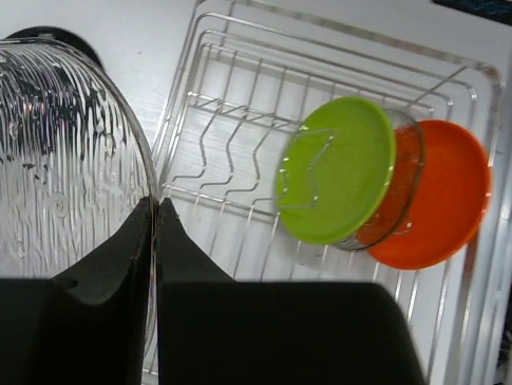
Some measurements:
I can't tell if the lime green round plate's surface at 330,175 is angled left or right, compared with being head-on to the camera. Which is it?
left
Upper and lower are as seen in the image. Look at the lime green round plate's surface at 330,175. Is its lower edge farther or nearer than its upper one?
nearer
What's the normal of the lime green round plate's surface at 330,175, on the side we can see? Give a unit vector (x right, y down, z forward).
(-0.75, -0.29, -0.59)
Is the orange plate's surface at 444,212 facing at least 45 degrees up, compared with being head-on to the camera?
no
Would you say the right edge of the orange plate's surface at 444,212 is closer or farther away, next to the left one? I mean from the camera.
closer
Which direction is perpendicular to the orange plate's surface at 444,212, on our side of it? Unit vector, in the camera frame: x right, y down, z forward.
(-0.78, -0.35, -0.51)
